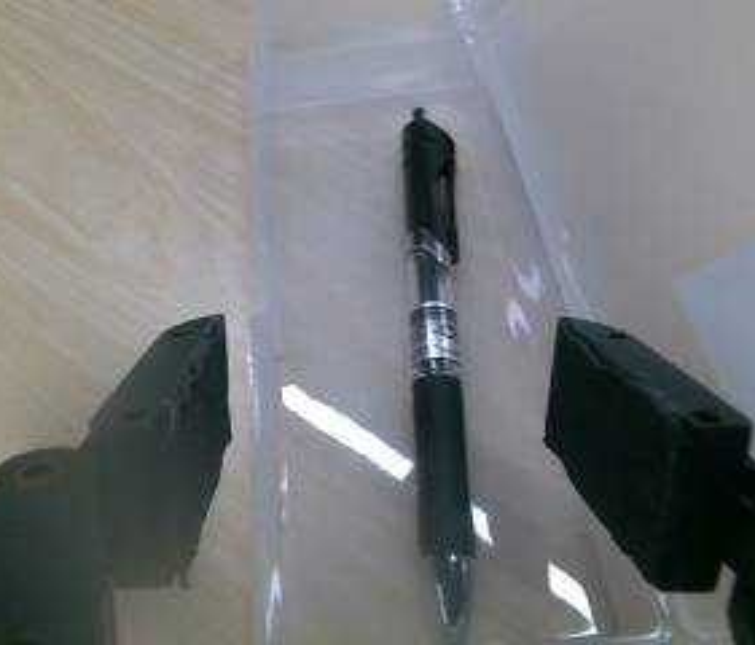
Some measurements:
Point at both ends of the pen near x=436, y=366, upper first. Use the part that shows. x=423, y=107 and x=449, y=643
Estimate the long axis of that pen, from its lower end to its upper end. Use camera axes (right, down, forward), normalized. (0.00, -0.88, 0.47)
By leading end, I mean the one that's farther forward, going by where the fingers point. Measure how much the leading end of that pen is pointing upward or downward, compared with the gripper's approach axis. 44° up
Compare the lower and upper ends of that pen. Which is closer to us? lower
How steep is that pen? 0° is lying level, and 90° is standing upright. 3°
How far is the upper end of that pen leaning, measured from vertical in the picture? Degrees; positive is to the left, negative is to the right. 3
